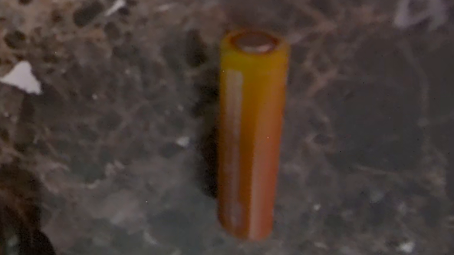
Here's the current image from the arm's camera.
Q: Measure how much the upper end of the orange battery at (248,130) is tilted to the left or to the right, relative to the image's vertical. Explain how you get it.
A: Ends: upper (253,30); lower (242,238)
Result: to the right by 3°
